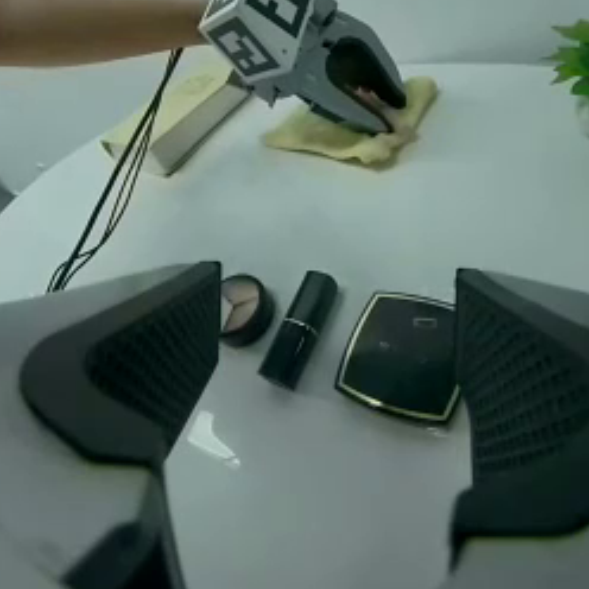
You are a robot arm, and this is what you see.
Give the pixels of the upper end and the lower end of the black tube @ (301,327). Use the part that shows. (326,274) and (274,383)
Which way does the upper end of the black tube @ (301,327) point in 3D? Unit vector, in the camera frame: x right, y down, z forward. x=0.44, y=-0.84, z=0.32
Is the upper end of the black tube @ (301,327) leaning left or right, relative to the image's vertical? right
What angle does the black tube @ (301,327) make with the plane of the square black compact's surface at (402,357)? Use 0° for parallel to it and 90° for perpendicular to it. 1°
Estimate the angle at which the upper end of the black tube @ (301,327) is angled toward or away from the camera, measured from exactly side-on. 15° away
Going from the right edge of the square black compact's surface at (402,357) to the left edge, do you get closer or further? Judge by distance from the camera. further
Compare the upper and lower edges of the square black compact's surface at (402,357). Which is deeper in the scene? upper
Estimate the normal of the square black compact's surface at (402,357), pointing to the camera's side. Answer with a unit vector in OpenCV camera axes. x=-0.36, y=-0.48, z=-0.80
